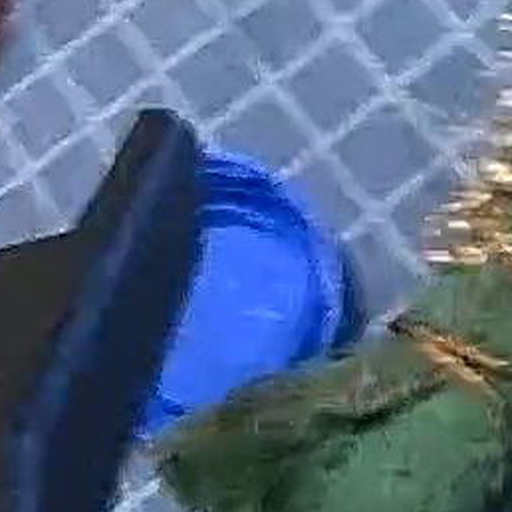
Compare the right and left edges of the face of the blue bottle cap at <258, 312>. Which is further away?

Left.

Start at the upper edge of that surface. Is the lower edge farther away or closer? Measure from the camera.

Closer.

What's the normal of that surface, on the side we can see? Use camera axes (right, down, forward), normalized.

(-0.38, -0.28, -0.88)

